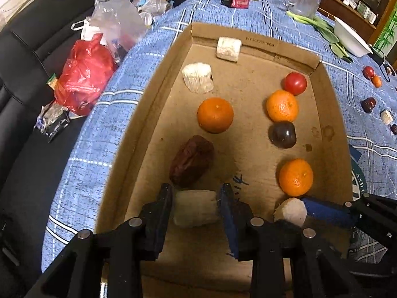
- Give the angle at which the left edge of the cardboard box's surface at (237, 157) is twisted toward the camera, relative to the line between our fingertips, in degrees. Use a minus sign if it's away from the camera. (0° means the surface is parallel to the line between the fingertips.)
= 2
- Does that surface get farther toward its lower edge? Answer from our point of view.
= no
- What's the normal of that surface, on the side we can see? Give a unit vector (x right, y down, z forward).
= [0.05, -0.40, -0.91]
